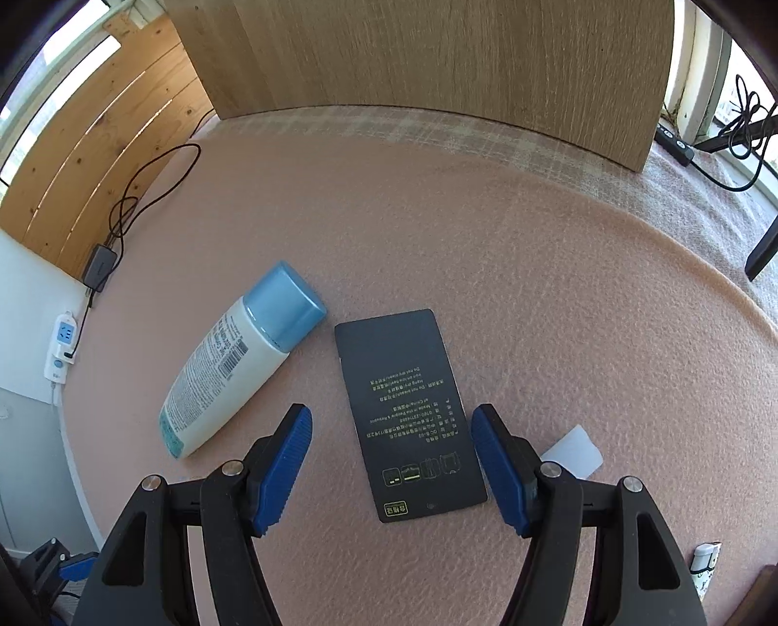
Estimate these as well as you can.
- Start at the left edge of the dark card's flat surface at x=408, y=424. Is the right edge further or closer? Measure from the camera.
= Closer
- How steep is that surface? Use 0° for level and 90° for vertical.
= 0 degrees
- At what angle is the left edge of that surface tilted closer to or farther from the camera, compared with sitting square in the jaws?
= Farther from the camera by 16 degrees
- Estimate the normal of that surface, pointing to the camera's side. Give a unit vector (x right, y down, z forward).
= x=-0.28, y=-0.36, z=-0.89
